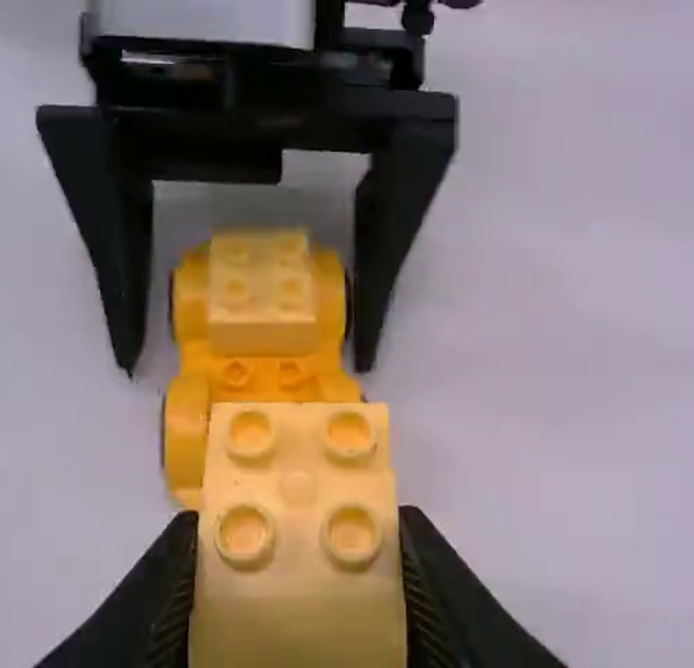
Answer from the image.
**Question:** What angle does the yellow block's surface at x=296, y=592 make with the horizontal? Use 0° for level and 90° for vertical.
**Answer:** 4°

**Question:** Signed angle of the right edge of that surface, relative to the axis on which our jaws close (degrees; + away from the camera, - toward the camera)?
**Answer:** 2

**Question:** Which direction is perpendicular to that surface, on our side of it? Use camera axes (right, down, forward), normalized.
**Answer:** x=0.09, y=-0.50, z=-0.86

